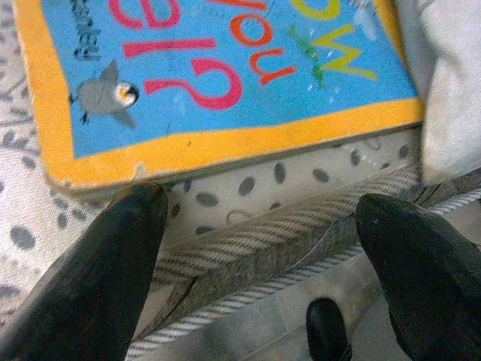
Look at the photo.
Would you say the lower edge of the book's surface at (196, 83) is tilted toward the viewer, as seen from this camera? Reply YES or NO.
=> YES
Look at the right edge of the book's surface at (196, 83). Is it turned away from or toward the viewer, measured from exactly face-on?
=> Away.
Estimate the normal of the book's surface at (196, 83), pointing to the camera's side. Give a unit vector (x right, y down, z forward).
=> [0.27, -0.29, -0.92]
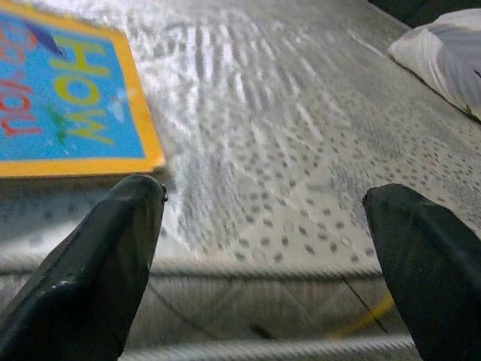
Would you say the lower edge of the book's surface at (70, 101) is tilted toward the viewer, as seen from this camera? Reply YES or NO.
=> YES
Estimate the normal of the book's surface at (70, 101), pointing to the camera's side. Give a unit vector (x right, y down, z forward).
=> [0.59, -0.49, -0.64]
